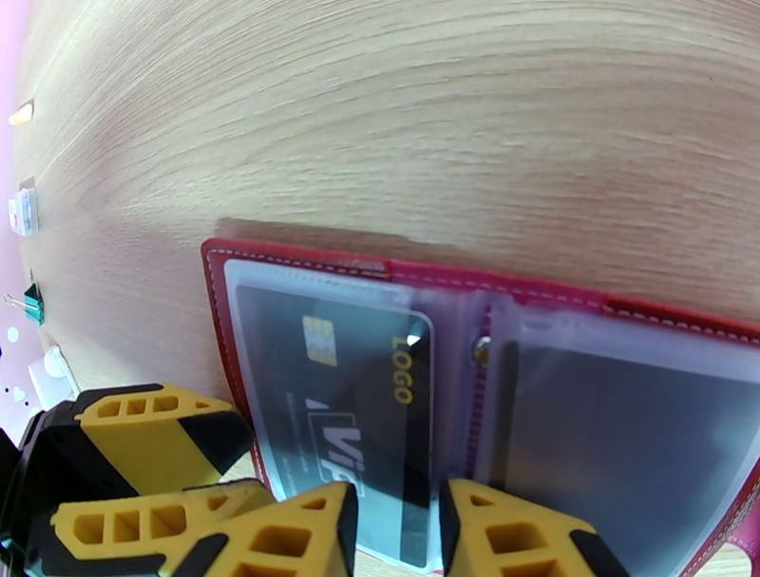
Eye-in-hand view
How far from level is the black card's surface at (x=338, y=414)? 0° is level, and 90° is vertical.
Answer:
1°
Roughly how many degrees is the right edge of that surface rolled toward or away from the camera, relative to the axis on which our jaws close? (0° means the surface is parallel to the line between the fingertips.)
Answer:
toward by 26°
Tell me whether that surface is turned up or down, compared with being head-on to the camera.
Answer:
down
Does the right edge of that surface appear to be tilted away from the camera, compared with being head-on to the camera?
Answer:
no
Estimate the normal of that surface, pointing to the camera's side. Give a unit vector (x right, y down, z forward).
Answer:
x=-0.47, y=0.30, z=-0.83
